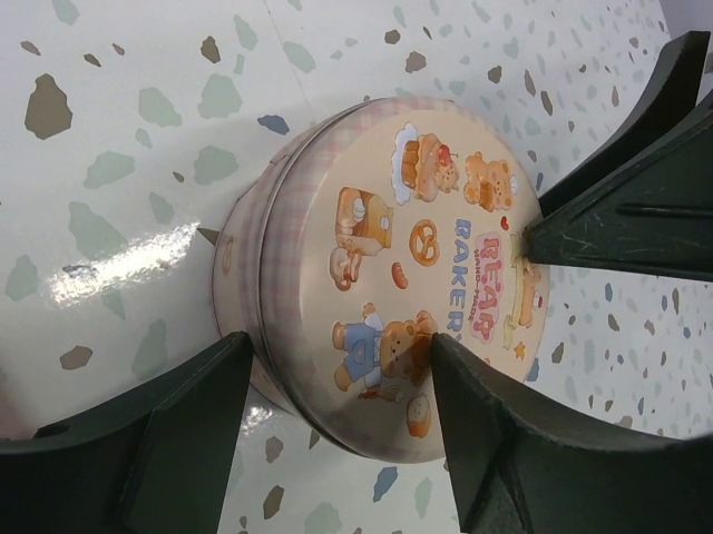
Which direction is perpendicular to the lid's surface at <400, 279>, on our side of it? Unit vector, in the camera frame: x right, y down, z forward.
x=0.54, y=0.01, z=-0.84
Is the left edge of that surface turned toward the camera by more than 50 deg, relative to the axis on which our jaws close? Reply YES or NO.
NO
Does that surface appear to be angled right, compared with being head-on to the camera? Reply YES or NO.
YES
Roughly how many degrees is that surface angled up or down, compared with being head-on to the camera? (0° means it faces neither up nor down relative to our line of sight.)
Down by 2 deg
